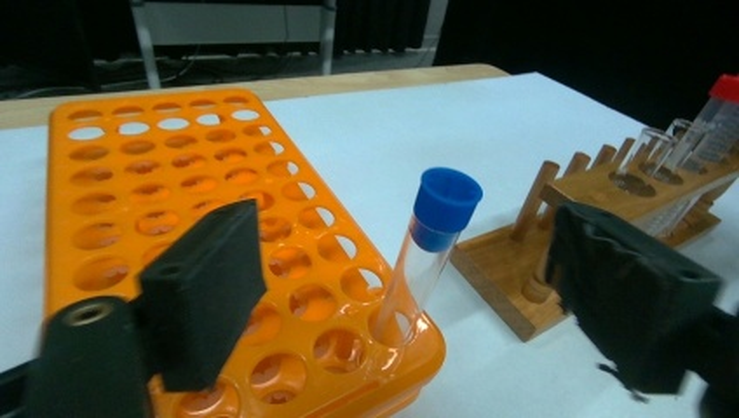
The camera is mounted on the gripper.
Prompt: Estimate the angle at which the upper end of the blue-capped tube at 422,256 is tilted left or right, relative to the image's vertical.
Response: 22° right

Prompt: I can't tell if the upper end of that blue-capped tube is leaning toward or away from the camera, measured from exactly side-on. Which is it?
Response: Toward

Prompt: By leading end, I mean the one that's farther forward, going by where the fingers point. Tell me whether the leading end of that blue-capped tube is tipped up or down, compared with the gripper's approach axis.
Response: Down

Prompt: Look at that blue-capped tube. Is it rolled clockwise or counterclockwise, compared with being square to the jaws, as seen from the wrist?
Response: Clockwise

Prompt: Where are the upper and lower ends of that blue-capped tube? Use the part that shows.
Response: 457,171 and 386,344

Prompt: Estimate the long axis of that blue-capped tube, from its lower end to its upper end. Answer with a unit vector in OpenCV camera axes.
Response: x=0.17, y=-0.73, z=-0.66

